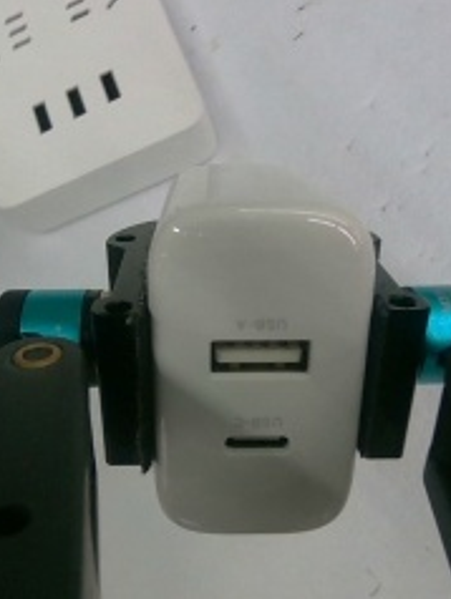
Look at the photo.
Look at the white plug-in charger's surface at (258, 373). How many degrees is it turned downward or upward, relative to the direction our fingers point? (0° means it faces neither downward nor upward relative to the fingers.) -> 1° down.
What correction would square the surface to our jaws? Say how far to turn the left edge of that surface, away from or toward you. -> Turn it 1° toward me.
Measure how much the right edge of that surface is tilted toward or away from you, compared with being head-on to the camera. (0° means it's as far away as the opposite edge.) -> 6° away.
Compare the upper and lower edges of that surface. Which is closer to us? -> Upper.
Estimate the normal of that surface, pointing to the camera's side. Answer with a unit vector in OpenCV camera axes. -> [0.04, 0.33, -0.94]
